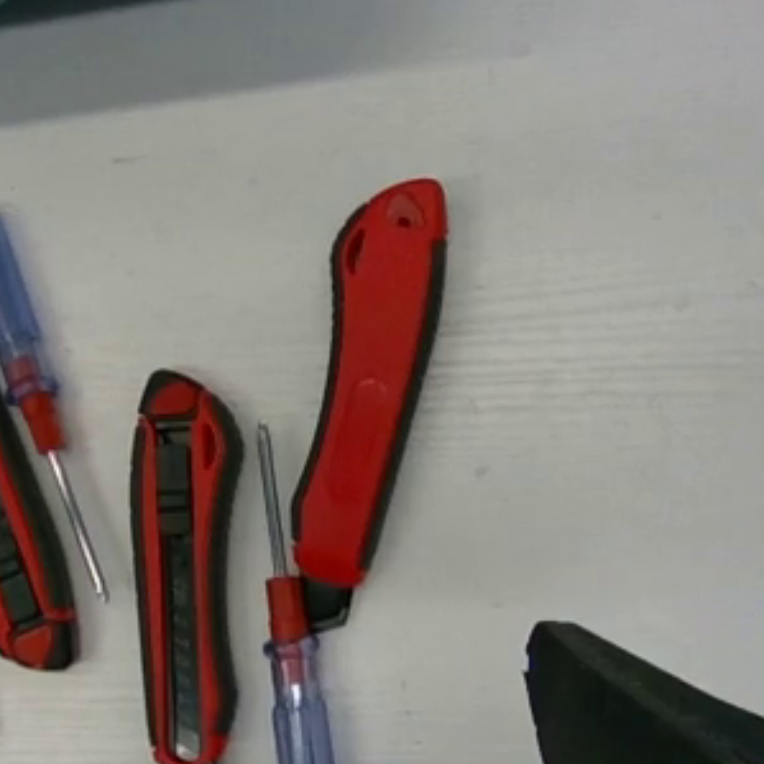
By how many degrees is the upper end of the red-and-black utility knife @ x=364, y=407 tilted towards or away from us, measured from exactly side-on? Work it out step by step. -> Ends: upper x=408, y=176; lower x=320, y=628
Axis, lower to upper (right, down, forward): (0.18, -0.98, 0.08)
Result: 3° away from us.
